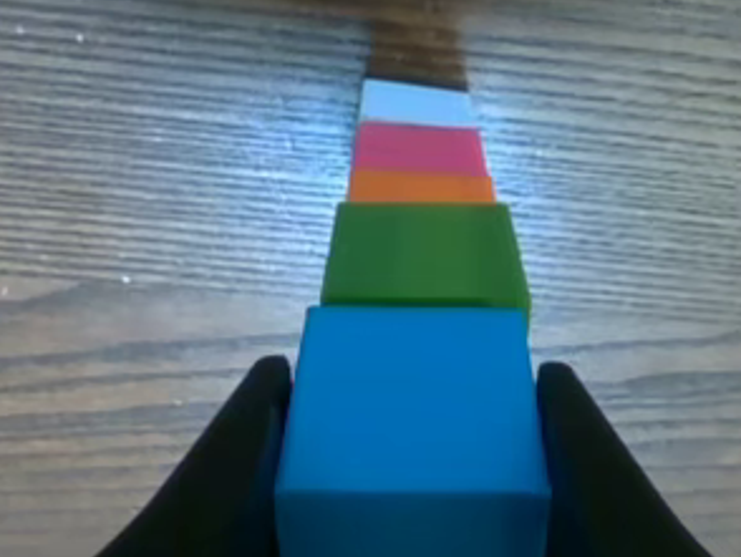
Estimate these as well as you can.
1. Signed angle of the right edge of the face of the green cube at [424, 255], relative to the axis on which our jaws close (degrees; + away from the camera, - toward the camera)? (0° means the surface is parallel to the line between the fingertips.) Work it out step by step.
Normal (right, down, forward): [-0.03, -0.76, -0.64]
Line between the fingertips: [1.00, 0.03, -0.05]
Result: -1
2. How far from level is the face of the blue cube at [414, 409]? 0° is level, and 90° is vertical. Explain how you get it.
Normal (right, down, forward): [0.00, -0.76, -0.65]
Up: [-0.03, 0.50, -0.86]
Result: 80°.
